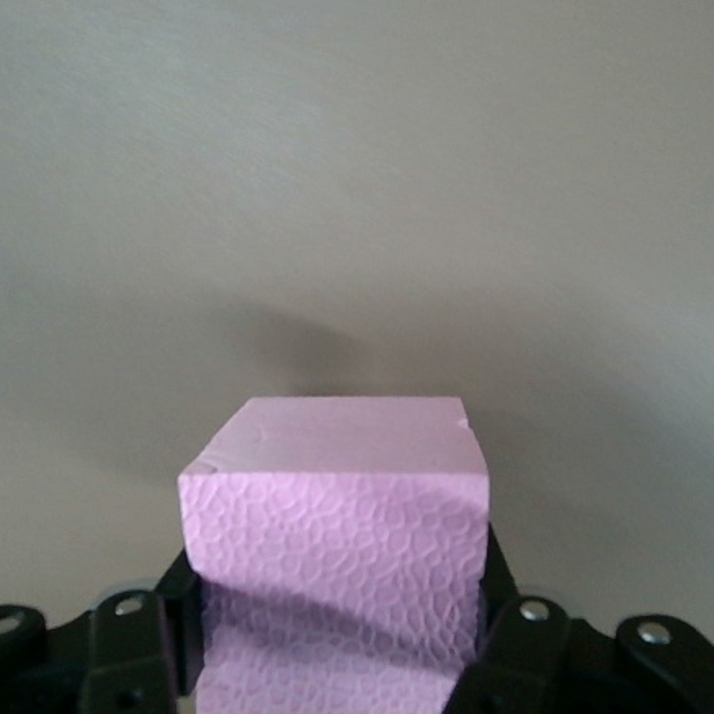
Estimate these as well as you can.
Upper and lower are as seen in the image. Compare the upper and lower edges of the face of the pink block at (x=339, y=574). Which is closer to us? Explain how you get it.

Normal (right, down, forward): x=-0.03, y=0.21, z=-0.98
Result: Upper

